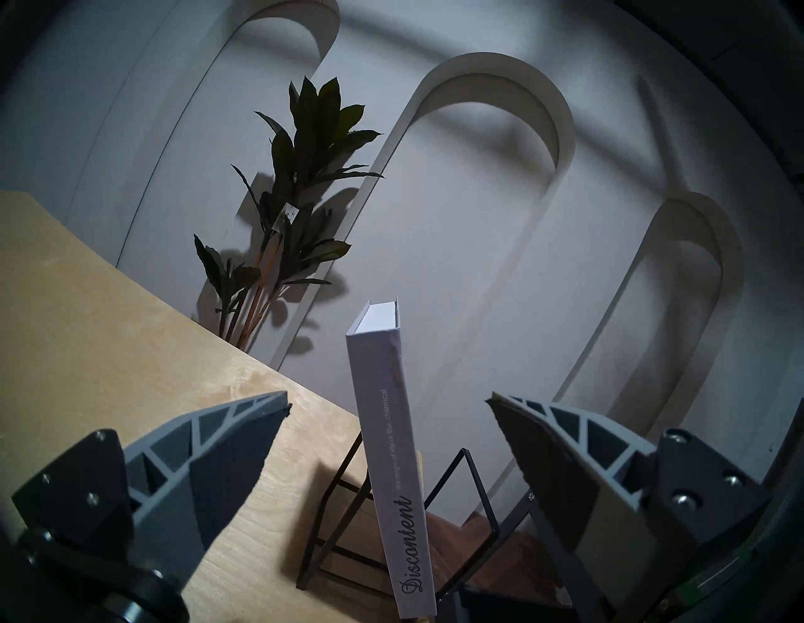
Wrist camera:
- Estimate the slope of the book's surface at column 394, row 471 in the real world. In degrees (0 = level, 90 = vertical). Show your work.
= Normal (right, down, forward): (-0.01, 0.15, -0.99)
Up: (0.49, -0.86, -0.13)
Result: 89°
